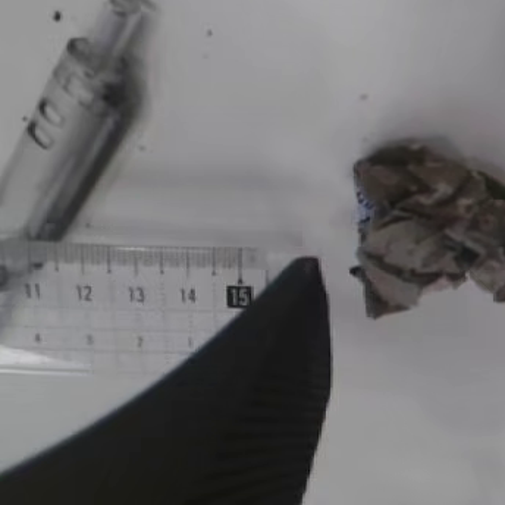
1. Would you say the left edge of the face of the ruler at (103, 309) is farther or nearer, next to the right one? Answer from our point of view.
farther
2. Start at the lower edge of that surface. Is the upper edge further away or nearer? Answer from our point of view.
nearer
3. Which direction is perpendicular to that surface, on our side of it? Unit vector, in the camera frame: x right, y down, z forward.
[-0.24, 0.49, -0.84]
